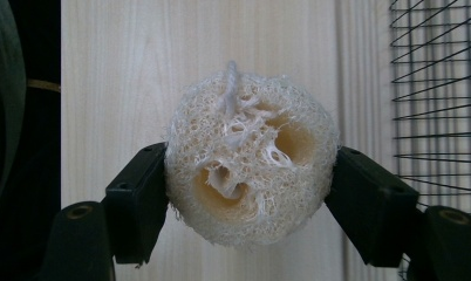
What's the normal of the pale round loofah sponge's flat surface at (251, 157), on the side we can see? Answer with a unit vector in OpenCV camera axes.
x=0.04, y=0.11, z=-0.99
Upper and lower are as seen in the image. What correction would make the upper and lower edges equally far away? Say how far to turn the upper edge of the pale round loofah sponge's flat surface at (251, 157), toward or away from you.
turn it 10 deg away from me
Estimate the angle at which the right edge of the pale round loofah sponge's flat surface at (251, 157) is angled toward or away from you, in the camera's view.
6 deg away
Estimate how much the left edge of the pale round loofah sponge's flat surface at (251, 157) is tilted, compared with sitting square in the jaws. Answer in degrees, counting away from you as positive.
1
